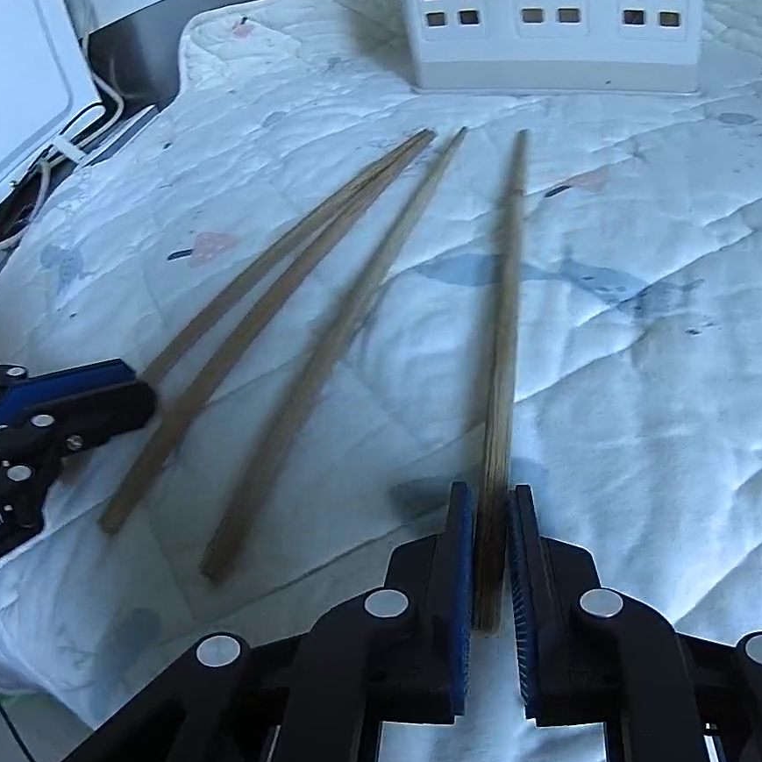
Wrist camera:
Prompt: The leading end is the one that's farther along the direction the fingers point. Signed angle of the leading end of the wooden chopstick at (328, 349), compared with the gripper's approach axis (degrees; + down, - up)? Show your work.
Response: Ends: upper (467, 129); lower (210, 579)
Axis, lower to upper (right, down, forward): (0.37, -0.77, 0.52)
Fingers: (0.18, -0.28, 0.94)
Result: -37

